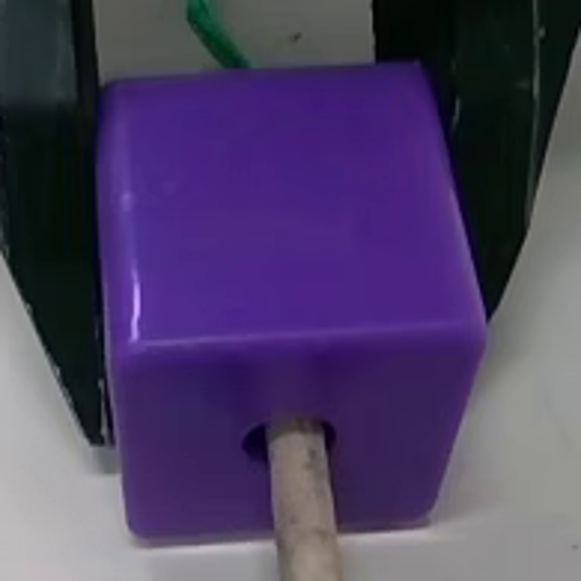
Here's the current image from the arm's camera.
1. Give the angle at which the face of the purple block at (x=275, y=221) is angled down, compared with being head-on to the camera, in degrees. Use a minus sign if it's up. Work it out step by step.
Normal (right, down, forward): x=0.12, y=-0.58, z=-0.80
Result: -39
